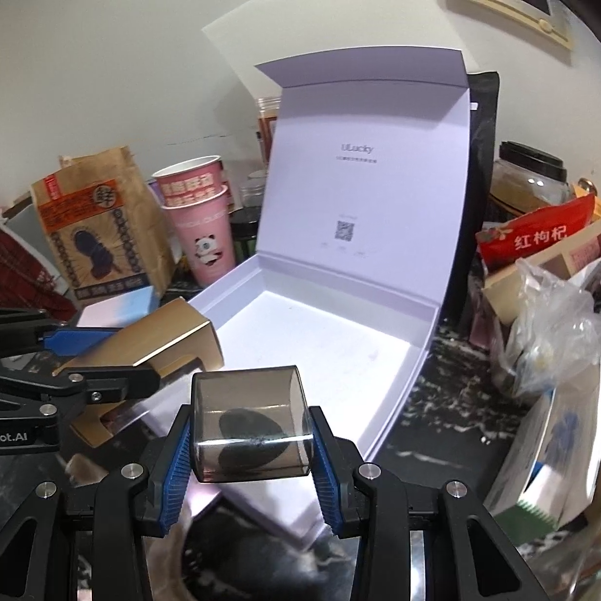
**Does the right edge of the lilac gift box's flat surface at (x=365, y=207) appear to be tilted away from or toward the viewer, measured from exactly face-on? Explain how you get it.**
Normal (right, down, forward): (-0.54, 0.10, -0.84)
Result: Toward

